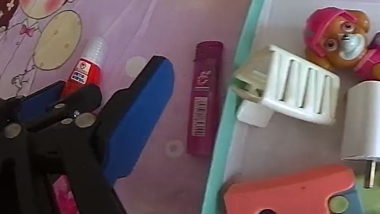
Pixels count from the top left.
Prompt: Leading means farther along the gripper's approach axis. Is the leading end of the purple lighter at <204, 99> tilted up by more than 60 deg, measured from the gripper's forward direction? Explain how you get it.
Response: Ends: upper <208, 39>; lower <201, 158>
Axis, lower to upper (right, down, forward): (0.10, -0.97, 0.23)
Fingers: (0.27, -0.64, 0.72)
Result: No.

